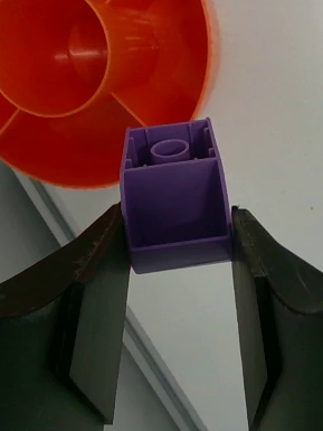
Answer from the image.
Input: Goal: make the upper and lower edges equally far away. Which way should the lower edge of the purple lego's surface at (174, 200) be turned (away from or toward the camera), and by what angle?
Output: Turn it 8 deg toward the camera
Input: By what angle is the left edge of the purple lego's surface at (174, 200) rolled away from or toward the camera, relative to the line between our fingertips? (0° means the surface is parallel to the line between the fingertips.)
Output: 2 deg toward the camera
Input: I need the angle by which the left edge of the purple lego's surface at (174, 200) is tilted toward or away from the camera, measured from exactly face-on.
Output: 1 deg away from the camera
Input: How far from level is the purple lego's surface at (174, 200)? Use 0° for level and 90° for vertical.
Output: 16 deg
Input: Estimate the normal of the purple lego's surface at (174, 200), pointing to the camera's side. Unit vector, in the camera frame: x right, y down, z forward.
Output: x=-0.04, y=0.18, z=-0.98
